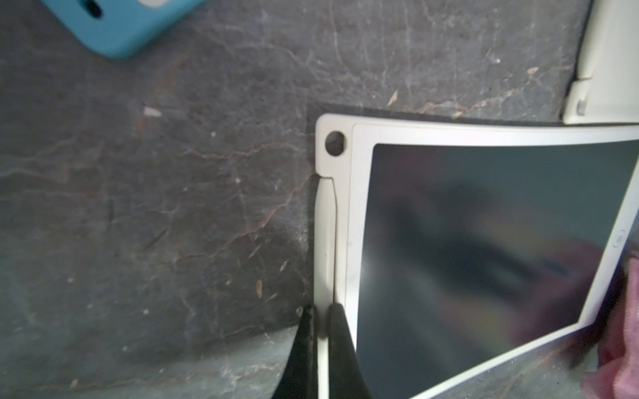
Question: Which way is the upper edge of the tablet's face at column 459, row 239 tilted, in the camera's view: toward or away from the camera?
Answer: Toward.

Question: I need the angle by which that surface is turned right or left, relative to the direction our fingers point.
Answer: Right by 17°.

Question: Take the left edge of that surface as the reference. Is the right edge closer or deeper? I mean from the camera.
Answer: Deeper.

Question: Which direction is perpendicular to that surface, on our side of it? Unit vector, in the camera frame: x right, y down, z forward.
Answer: [0.29, 0.30, -0.91]

